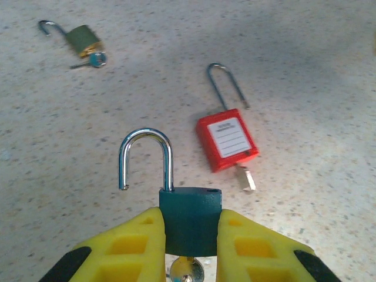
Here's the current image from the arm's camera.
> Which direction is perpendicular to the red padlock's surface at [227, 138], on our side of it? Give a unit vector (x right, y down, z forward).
[0.15, -0.34, -0.93]
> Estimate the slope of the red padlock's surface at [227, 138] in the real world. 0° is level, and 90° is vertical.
2°
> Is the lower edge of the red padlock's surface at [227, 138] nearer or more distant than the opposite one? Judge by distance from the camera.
Nearer
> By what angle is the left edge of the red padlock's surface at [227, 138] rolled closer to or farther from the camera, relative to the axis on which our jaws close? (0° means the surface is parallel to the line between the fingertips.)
10° closer
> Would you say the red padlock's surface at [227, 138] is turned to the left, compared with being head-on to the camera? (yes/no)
No
